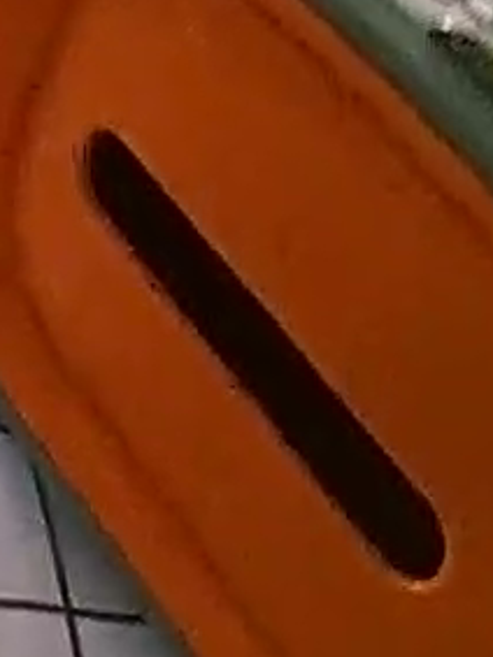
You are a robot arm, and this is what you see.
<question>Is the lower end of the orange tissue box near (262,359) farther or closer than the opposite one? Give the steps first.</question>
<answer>Ends: lower (424,584); upper (83,147)
Axis, upper to lower (right, down, forward): [0.63, 0.70, -0.33]
Result: Closer</answer>
